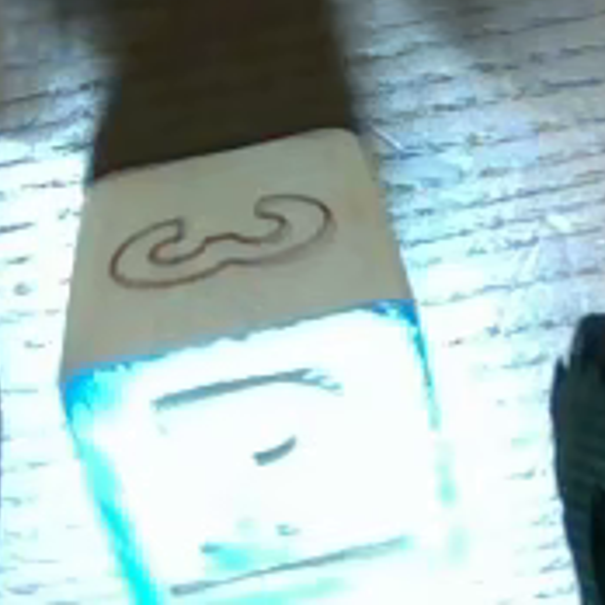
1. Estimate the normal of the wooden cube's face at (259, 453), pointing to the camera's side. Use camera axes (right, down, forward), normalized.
x=0.11, y=0.54, z=-0.83
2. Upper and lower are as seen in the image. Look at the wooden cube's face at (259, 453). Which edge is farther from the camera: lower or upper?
the lower edge
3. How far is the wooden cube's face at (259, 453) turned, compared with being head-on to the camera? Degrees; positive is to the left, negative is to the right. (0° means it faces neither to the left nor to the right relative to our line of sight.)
-5
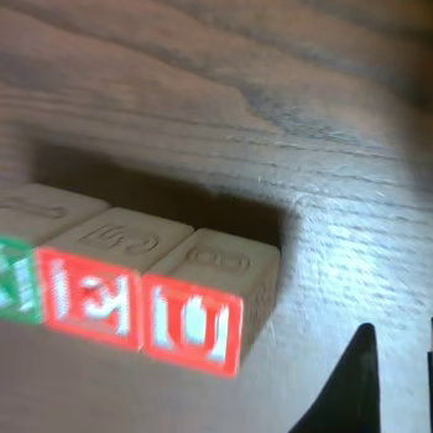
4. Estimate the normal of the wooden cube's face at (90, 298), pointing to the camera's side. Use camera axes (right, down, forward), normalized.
x=-0.45, y=0.38, z=-0.81
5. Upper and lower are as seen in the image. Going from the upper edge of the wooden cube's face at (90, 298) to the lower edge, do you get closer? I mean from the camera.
no
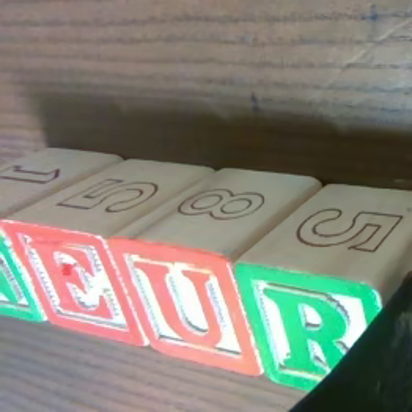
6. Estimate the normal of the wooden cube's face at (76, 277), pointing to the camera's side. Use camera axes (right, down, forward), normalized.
x=-0.69, y=0.46, z=-0.57
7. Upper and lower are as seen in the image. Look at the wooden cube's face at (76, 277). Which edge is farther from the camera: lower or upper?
the lower edge
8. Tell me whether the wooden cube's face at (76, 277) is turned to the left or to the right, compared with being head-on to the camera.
to the left
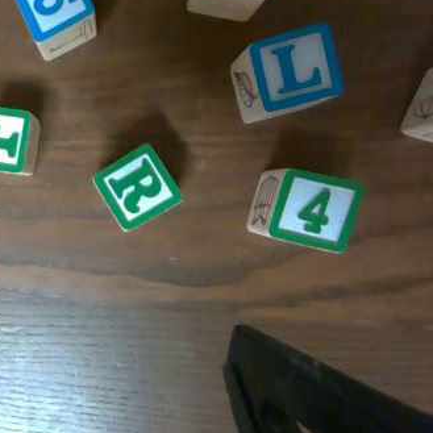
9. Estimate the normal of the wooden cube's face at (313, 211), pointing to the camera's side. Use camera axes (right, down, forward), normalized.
x=0.20, y=0.07, z=-0.98
